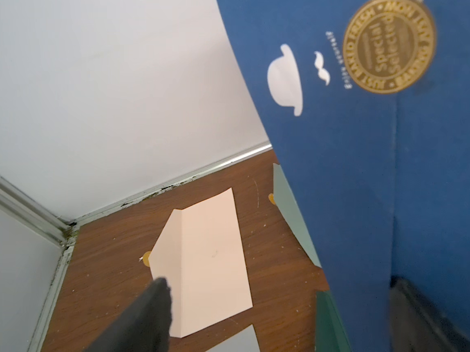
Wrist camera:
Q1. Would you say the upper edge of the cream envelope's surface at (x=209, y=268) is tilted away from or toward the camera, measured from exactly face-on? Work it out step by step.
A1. Normal (right, down, forward): [-0.34, -0.61, -0.72]
Result: Away from the camera.

